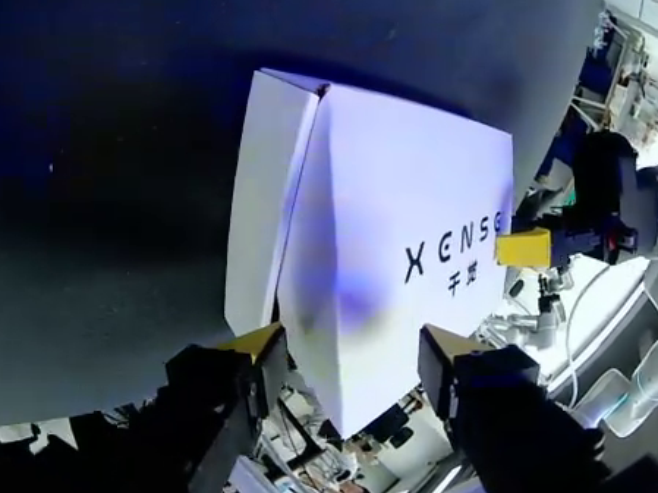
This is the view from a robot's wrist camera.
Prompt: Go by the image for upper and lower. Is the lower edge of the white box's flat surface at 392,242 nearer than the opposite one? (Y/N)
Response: N

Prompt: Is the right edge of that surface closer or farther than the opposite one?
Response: Farther

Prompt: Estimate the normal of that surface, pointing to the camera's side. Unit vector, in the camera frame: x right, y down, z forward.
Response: [0.65, 0.20, -0.74]

